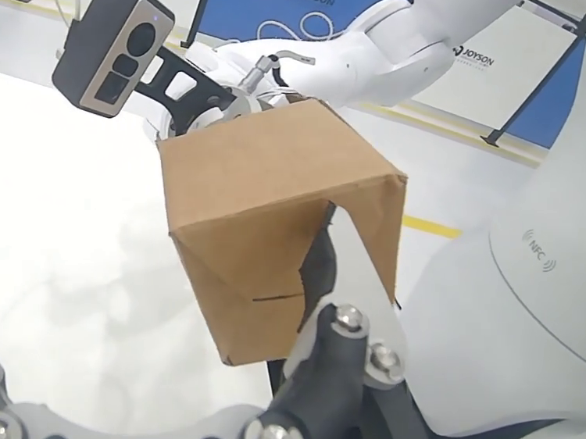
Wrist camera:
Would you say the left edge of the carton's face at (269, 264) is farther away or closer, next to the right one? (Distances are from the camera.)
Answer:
closer
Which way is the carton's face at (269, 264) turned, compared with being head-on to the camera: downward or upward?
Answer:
down
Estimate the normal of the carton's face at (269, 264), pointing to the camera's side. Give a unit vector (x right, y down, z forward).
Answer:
x=0.32, y=0.59, z=-0.74
